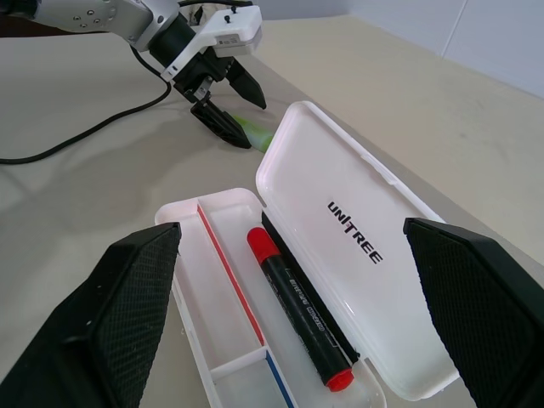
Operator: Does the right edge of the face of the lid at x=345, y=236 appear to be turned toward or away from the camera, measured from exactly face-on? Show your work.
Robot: Normal (right, down, forward): x=-0.77, y=-0.01, z=-0.63
Result: toward the camera
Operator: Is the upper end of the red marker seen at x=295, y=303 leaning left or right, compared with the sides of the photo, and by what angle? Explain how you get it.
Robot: Ends: upper x=251, y=229; lower x=346, y=387
Result: left by 31 degrees
